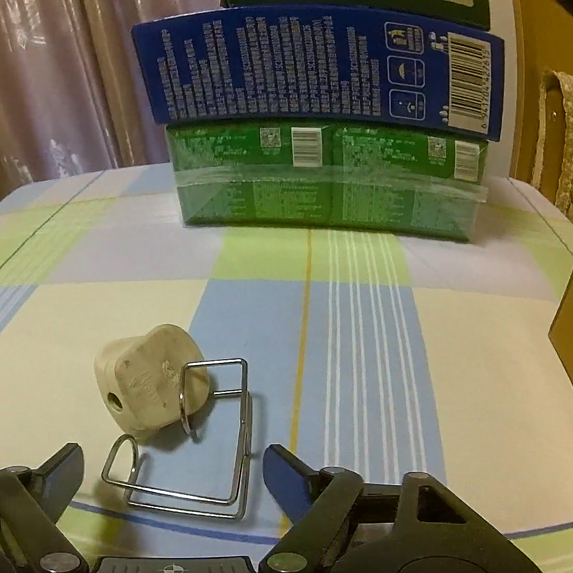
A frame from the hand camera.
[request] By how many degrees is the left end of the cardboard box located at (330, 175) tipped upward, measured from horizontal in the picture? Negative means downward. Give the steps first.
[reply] Ends: left (169, 177); right (486, 196)
Result: 4
